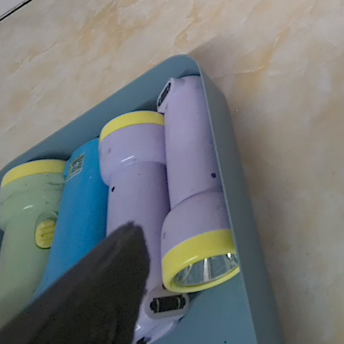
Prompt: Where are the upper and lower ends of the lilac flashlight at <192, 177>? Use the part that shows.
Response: <183, 76> and <201, 291>

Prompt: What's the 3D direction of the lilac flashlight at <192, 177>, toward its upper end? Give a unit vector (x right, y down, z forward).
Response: (-0.09, -0.83, 0.54)

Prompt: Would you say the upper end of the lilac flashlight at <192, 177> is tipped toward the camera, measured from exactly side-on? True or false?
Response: false

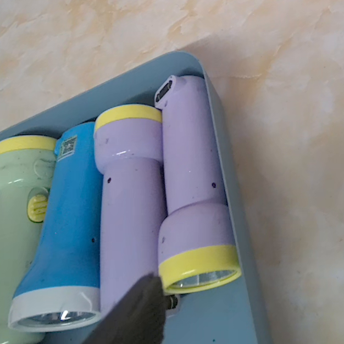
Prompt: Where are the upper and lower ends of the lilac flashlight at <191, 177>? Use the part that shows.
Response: <182, 75> and <201, 290>

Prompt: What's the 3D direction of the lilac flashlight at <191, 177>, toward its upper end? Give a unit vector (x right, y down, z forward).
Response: (-0.08, -0.88, 0.46)

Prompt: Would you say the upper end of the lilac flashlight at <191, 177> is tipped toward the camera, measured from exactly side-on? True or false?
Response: false

